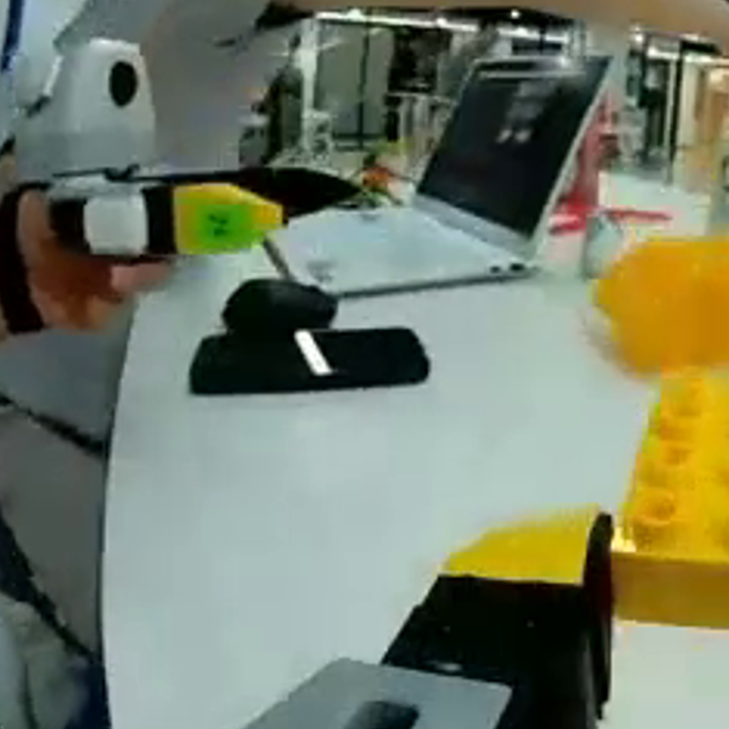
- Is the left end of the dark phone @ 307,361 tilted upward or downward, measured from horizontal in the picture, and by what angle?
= 4° down.
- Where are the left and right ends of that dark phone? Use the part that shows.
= 188,367 and 427,352
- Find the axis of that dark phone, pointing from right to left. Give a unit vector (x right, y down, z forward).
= x=-0.99, y=0.10, z=-0.08
